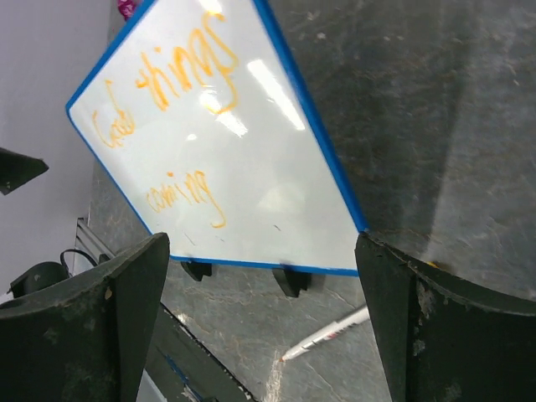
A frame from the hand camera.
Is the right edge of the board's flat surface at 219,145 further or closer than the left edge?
closer
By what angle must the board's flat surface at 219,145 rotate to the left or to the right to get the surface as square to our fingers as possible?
turn it 36 degrees right
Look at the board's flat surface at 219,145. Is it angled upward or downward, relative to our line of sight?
down
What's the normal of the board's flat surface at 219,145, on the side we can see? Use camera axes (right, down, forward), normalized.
x=-0.57, y=0.55, z=-0.60
